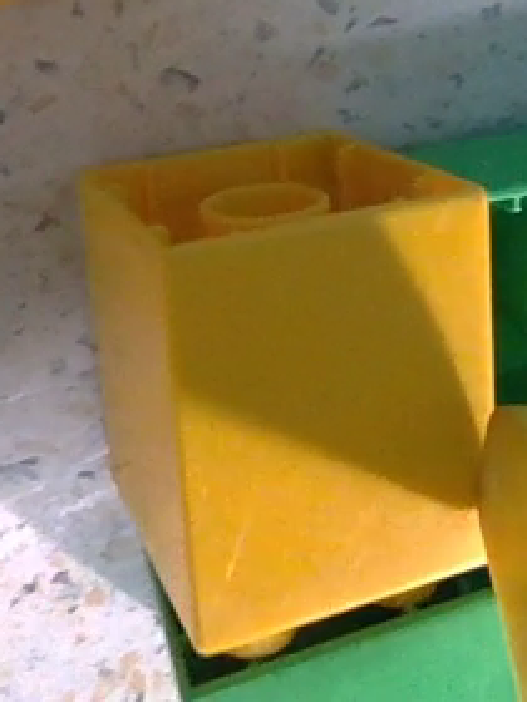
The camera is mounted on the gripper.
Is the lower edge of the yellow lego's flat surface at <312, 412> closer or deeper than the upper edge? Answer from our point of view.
Deeper
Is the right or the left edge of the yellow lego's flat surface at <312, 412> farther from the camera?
Right
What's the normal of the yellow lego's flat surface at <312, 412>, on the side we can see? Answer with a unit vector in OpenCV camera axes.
(0.31, 0.36, -0.88)
